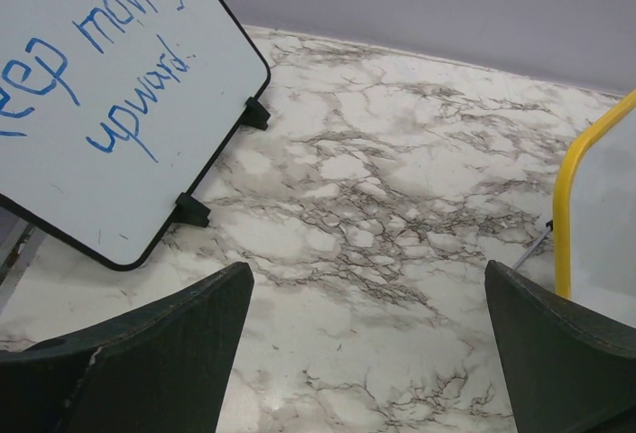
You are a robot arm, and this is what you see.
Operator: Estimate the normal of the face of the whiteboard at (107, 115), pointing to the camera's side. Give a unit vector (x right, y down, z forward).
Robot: (0.78, -0.07, -0.62)
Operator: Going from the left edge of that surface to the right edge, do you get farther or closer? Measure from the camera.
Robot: Farther
